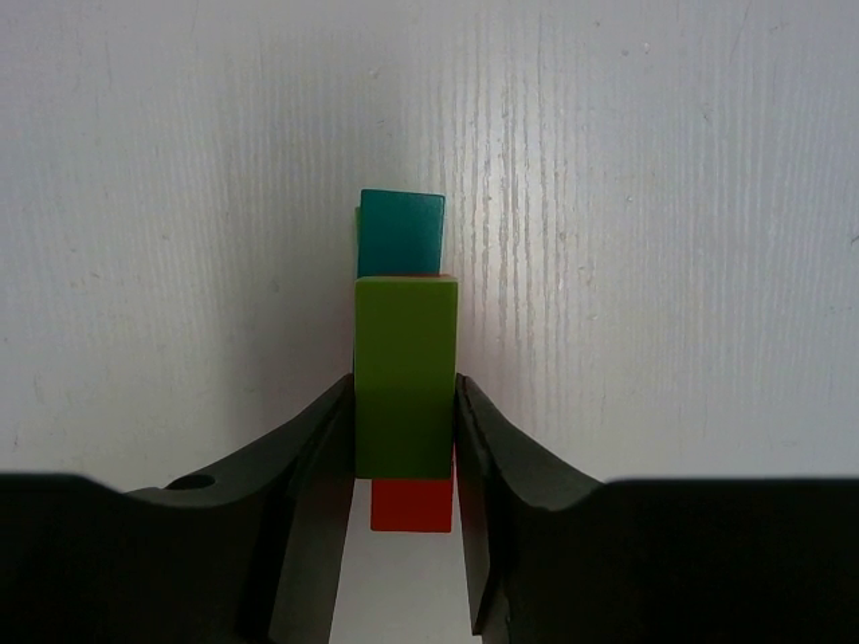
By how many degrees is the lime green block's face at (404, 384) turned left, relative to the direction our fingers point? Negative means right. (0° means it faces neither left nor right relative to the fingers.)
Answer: 1
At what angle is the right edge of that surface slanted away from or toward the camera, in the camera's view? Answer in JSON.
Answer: {"direction": "toward", "degrees": 4}
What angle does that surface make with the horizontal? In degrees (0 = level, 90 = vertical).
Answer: 2 degrees
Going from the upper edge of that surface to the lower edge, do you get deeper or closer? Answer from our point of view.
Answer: deeper
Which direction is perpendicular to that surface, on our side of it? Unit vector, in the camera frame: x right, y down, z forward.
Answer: x=-0.02, y=0.16, z=-0.99
